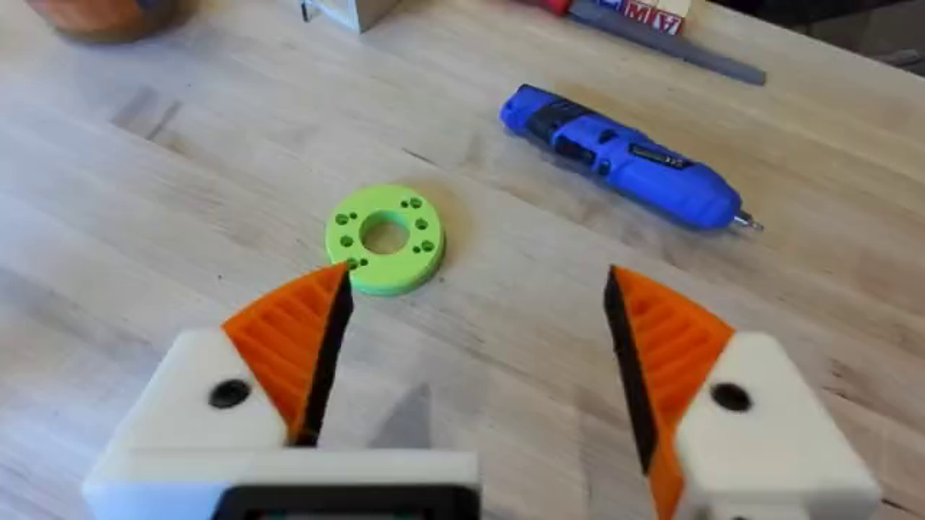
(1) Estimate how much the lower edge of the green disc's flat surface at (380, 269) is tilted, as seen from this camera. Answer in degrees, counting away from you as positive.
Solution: -23
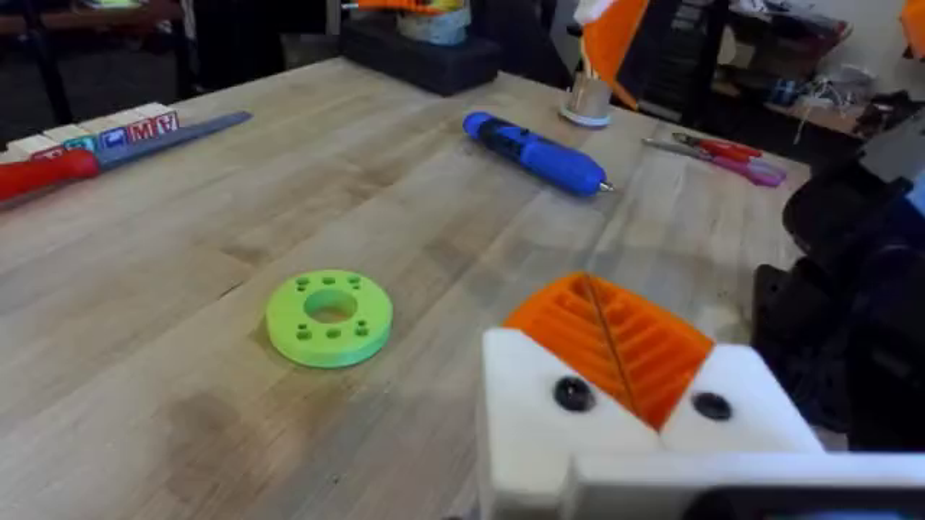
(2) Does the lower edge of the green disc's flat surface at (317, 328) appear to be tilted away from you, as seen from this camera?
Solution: no
